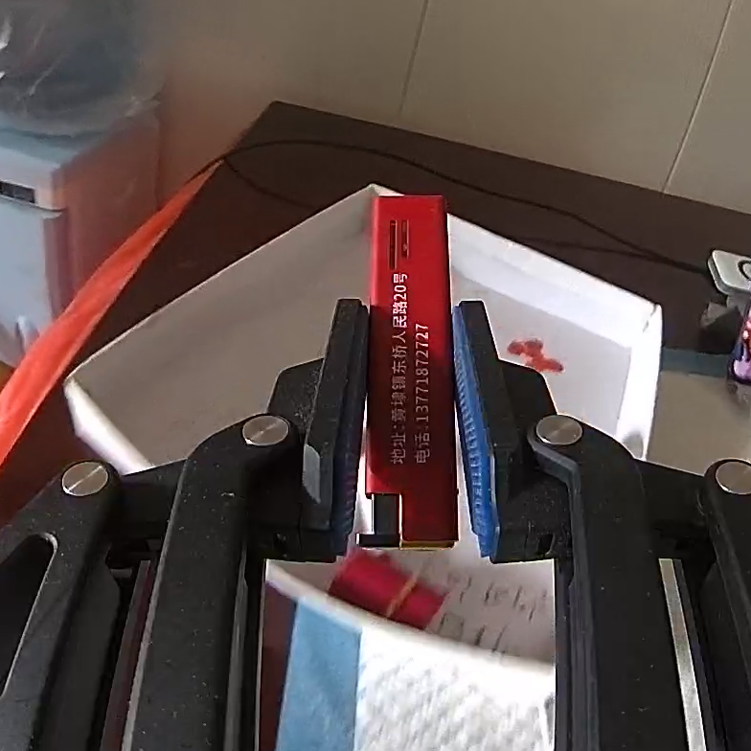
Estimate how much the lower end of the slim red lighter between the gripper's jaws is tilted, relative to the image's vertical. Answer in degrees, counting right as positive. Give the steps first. Ends: lower (414, 547); upper (408, 193)
Result: 1
